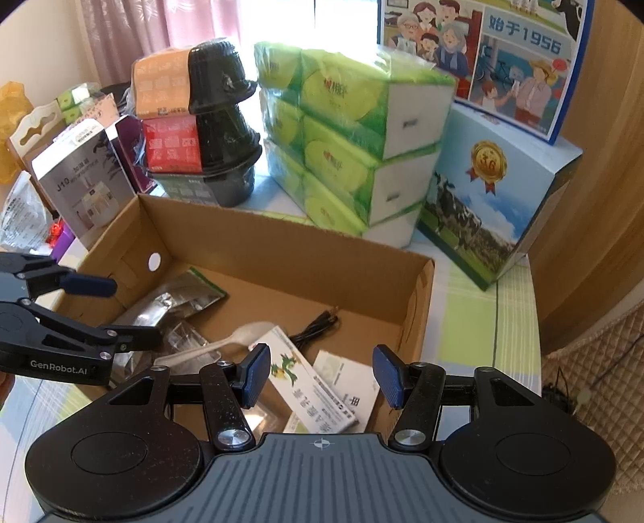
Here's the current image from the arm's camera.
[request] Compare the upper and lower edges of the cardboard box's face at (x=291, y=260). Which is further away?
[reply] lower
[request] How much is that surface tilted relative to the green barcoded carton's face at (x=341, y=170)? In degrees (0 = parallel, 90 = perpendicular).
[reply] 38 deg
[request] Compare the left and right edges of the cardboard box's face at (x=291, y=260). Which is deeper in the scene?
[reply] left
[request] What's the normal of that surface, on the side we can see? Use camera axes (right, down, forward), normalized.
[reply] x=-0.32, y=0.76, z=-0.57
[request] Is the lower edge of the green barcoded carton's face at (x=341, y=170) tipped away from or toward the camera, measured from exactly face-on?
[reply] away
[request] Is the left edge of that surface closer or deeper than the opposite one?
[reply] deeper
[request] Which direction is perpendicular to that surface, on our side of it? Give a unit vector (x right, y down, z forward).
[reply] x=-0.84, y=0.42, z=-0.35
